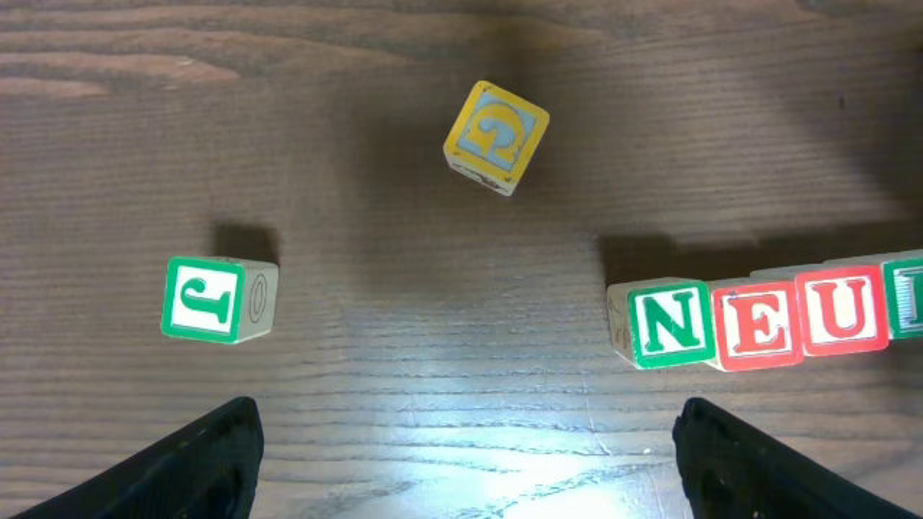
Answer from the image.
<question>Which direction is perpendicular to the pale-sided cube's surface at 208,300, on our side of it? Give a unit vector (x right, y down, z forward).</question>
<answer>[-0.02, 0.00, -1.00]</answer>
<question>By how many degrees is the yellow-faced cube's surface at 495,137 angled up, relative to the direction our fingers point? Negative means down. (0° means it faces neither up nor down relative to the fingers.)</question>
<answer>26</answer>
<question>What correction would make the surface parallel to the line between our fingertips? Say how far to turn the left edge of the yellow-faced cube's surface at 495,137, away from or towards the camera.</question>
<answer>turn it towards the camera by 2 deg</answer>
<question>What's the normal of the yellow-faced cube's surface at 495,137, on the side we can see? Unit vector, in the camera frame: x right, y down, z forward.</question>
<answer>[-0.05, -0.01, -1.00]</answer>
